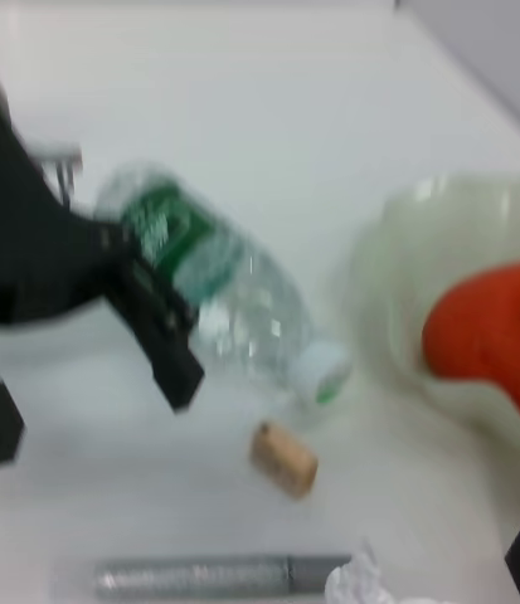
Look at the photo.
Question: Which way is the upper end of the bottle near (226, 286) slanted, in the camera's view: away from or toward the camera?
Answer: Away from the camera.

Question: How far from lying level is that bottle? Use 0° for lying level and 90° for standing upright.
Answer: 11 degrees.

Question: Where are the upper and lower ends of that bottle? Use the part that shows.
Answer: (119, 171) and (331, 400)

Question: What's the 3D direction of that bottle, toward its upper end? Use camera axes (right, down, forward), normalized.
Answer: x=-0.64, y=-0.69, z=0.33

